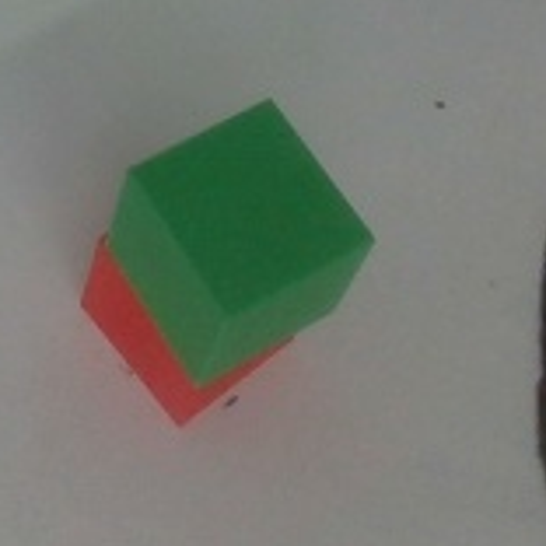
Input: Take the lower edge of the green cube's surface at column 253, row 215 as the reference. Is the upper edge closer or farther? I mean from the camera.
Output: Farther.
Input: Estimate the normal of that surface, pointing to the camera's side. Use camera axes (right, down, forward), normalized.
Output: [0.13, -0.35, -0.93]
